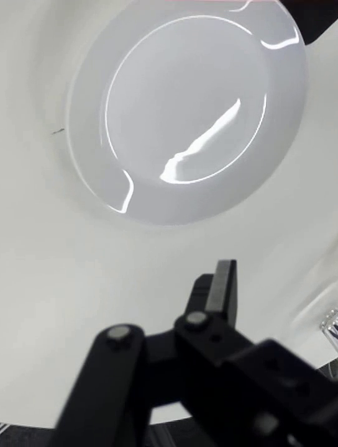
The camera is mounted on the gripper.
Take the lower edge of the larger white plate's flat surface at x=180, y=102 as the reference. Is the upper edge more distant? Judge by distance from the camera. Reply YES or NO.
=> NO
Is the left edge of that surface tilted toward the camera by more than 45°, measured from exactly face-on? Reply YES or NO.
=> NO
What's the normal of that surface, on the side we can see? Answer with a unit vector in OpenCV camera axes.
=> (0.38, 0.56, -0.74)
